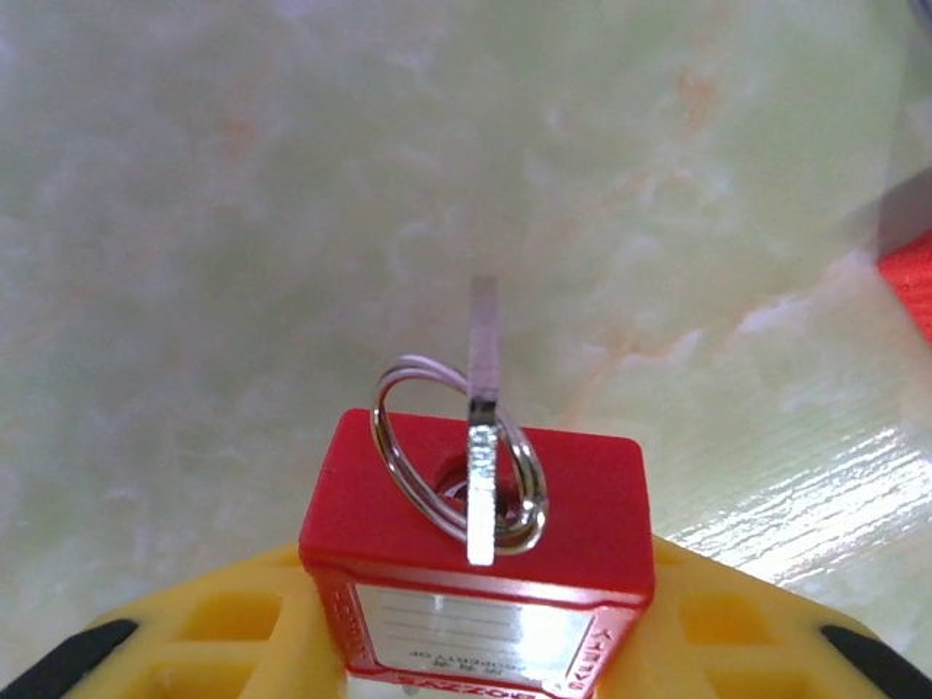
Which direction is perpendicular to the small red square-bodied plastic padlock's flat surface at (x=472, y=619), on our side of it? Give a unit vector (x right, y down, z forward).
(-0.14, 0.66, -0.74)

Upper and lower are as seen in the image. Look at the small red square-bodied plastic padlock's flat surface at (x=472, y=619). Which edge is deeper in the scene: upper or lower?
lower

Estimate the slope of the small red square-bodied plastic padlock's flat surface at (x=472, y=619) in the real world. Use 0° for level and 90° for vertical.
37 deg

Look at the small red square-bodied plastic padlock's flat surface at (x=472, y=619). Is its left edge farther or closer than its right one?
farther

